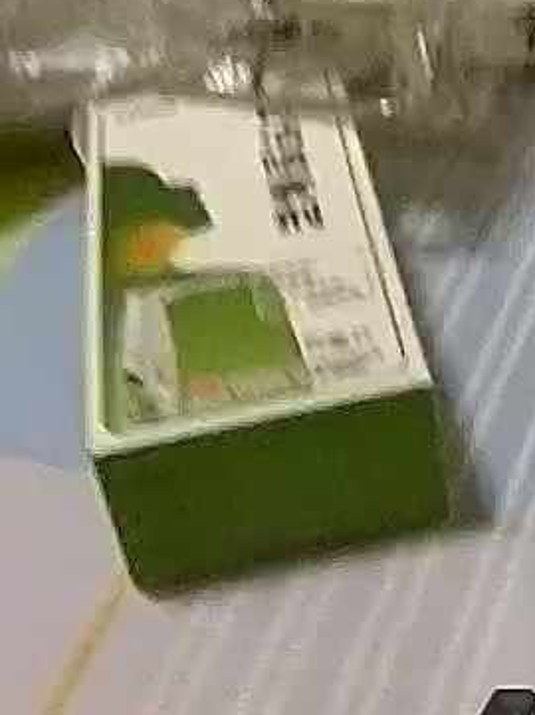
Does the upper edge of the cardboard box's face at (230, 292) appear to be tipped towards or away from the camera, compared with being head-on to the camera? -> away from the camera
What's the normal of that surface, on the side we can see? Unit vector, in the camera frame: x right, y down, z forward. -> (-0.18, -0.77, -0.62)
